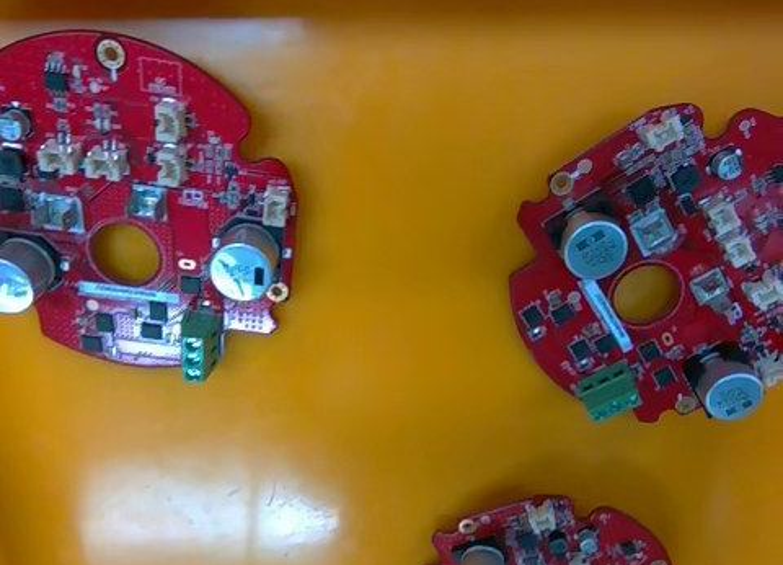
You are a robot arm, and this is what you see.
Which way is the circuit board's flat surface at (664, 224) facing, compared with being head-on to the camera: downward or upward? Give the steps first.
Normal (right, down, forward): x=-0.08, y=0.38, z=-0.92
Result: down
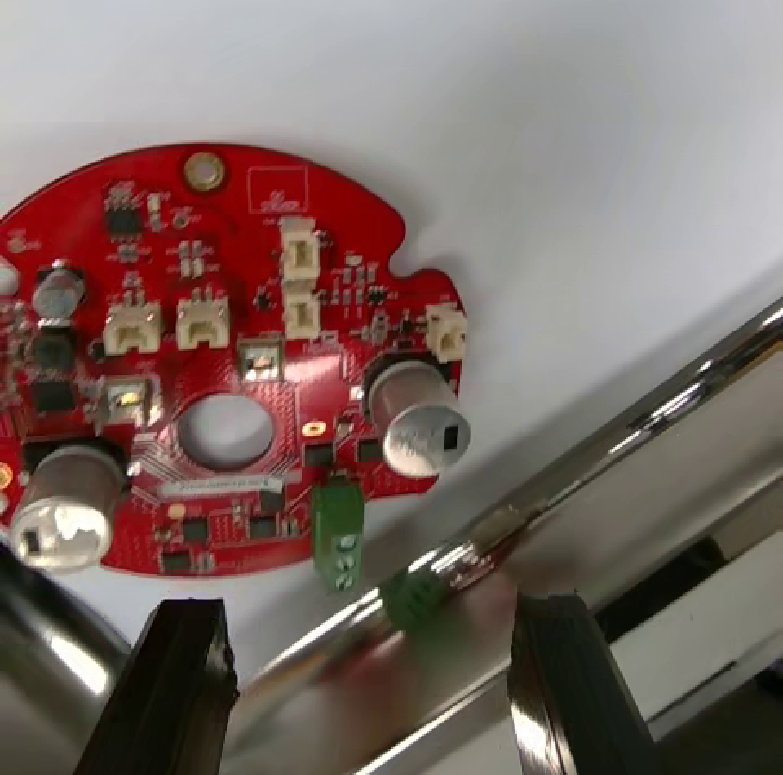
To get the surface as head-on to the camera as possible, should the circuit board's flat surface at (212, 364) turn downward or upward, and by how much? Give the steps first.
Normal (right, down, forward): x=0.23, y=0.51, z=-0.83
Result: turn it up by 29°
